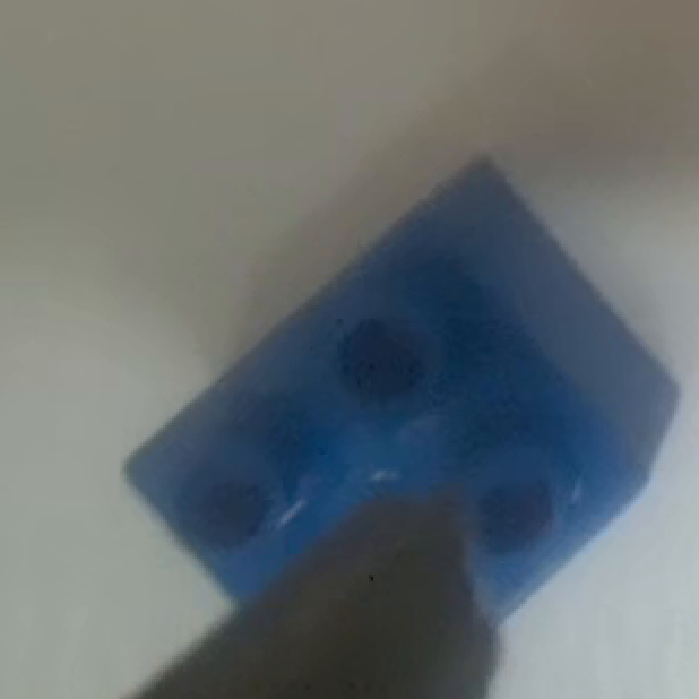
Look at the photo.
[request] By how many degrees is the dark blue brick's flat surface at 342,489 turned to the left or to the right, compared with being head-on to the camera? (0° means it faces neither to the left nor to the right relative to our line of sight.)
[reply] left by 15 degrees
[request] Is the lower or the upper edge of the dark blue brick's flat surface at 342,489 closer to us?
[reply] upper
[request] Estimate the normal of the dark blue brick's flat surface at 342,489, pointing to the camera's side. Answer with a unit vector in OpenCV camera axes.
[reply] (-0.25, 0.26, -0.93)
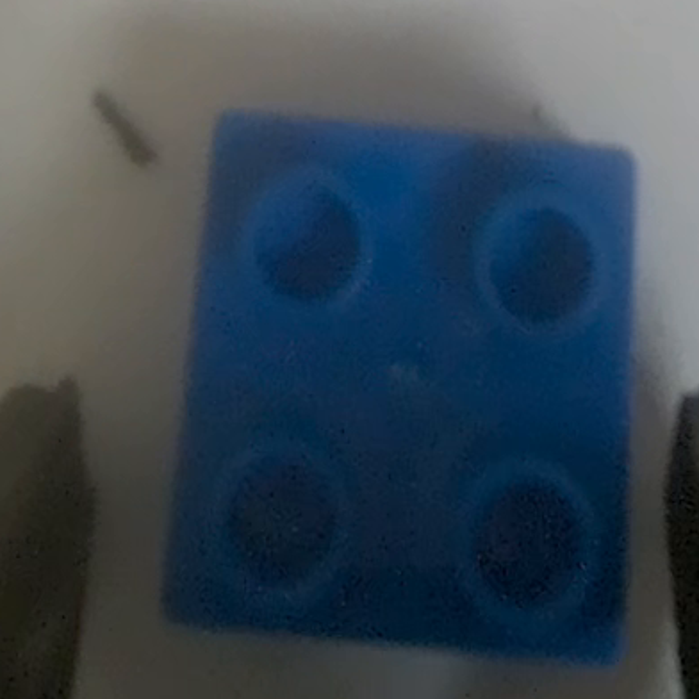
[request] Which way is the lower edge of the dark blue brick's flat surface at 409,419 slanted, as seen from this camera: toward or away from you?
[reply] away
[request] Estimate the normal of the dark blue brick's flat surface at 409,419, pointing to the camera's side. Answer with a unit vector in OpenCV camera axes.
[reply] (0.00, 0.15, -0.99)
